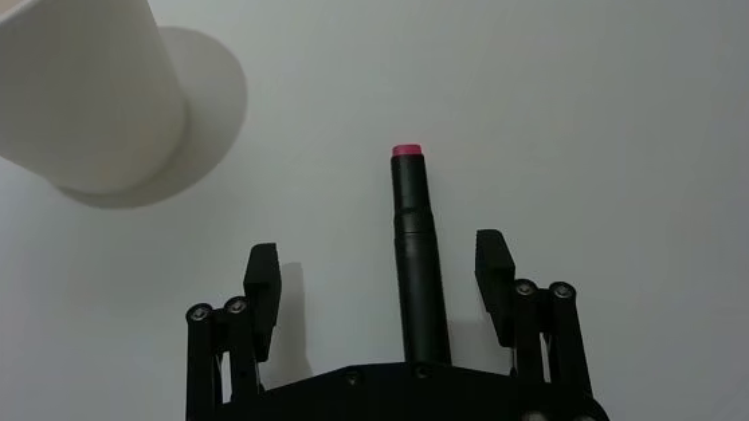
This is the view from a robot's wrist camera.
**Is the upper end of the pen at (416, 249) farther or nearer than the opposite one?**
farther

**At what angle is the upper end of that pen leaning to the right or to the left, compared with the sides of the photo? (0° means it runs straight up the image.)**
5 degrees to the left

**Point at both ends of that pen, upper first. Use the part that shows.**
(407, 144) and (426, 365)

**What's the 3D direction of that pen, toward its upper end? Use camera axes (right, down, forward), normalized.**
(-0.05, -0.94, 0.35)

